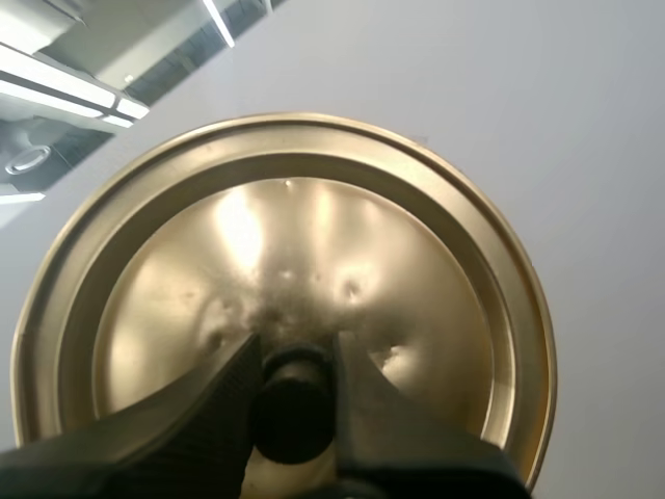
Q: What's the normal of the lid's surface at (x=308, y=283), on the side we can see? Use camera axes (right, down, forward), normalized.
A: (0.03, -0.02, -1.00)
